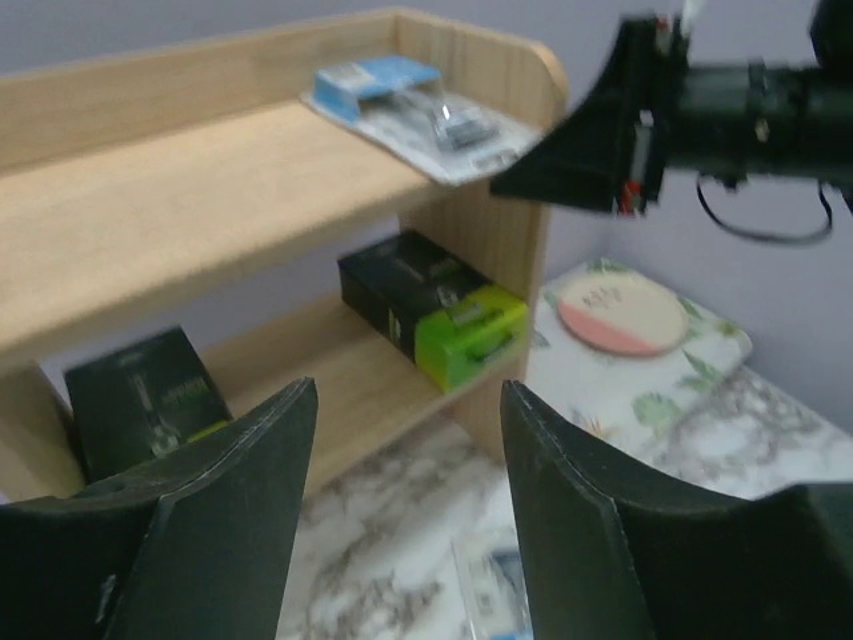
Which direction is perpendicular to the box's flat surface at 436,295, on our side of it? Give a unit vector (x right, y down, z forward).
x=-0.02, y=-0.75, z=-0.66
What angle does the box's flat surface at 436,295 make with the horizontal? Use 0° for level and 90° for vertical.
2 degrees
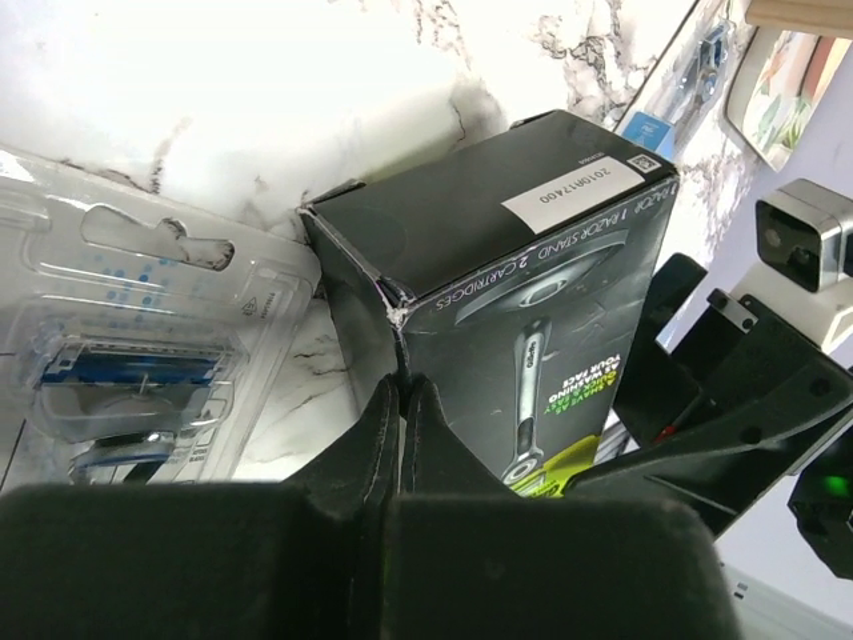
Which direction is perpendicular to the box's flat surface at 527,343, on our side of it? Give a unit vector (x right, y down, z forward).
x=0.51, y=0.58, z=-0.64
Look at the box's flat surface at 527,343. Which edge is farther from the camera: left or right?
right
